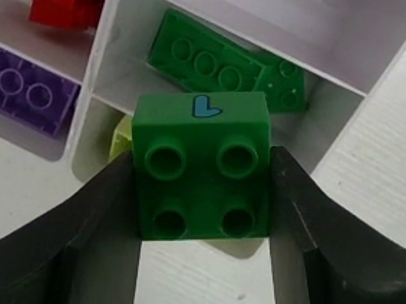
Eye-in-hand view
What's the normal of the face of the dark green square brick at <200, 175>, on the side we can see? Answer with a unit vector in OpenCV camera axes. x=-0.01, y=0.38, z=-0.92
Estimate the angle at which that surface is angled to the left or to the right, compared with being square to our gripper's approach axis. 2 degrees right
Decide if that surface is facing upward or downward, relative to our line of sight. down
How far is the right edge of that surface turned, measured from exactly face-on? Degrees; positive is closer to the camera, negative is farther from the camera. 1
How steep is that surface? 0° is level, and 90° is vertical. 9 degrees
